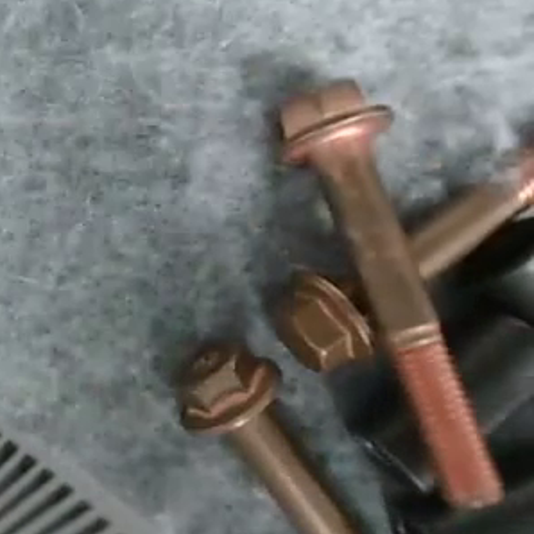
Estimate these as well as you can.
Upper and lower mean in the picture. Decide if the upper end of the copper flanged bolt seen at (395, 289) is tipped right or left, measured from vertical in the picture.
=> left
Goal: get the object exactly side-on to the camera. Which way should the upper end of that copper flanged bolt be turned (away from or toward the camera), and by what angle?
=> turn it toward the camera by 4 degrees
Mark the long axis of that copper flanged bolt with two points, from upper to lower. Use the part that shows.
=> (317, 89) and (478, 507)
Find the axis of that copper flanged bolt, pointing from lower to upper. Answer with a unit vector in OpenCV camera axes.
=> [-0.32, -0.94, 0.13]
